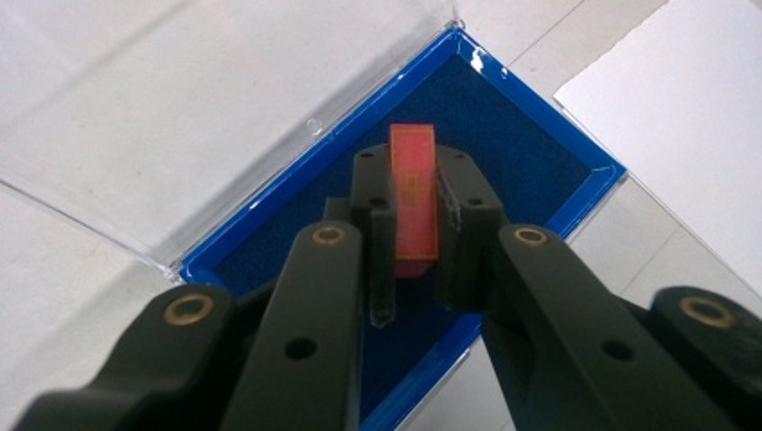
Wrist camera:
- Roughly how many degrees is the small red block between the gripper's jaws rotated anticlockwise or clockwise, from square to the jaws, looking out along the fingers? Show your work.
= Ends: upper (410, 123); lower (422, 276)
Axis, lower to upper (right, down, forward): [-0.06, -0.98, 0.20]
Fingers: [0.00, -0.30, 0.95]
Result: anticlockwise by 4°
